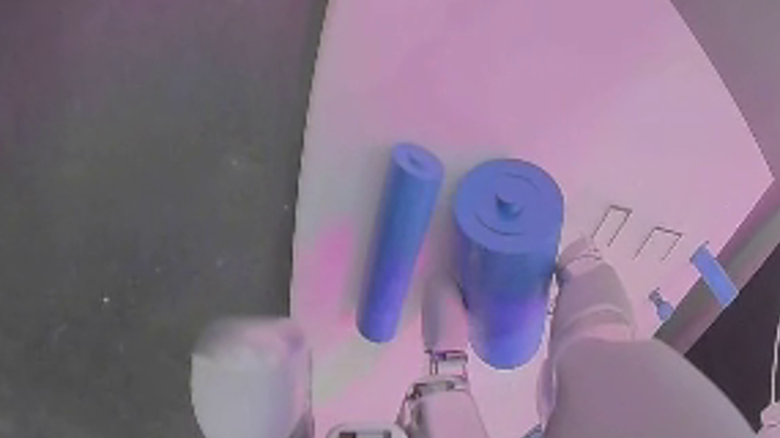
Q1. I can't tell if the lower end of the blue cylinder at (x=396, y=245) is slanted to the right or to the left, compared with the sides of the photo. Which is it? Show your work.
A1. Ends: lower (x=371, y=341); upper (x=425, y=150)
Result: To the left.

